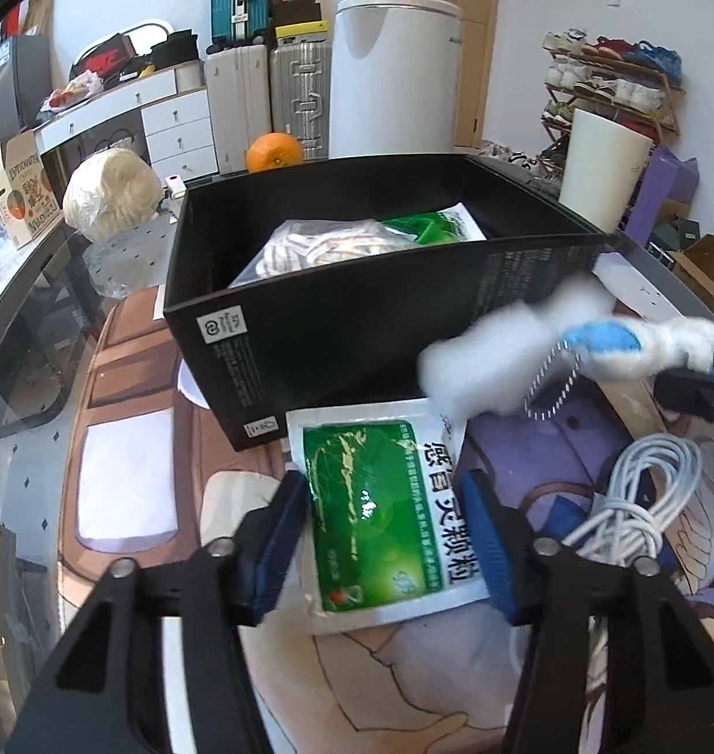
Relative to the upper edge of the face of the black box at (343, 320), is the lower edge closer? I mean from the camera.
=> No.
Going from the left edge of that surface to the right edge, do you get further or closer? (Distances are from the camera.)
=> Further.
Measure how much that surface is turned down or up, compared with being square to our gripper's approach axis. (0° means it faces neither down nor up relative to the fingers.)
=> Down by 36 degrees.
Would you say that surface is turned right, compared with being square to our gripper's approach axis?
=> Yes.
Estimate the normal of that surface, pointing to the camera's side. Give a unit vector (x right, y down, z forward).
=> x=0.35, y=0.71, z=-0.62
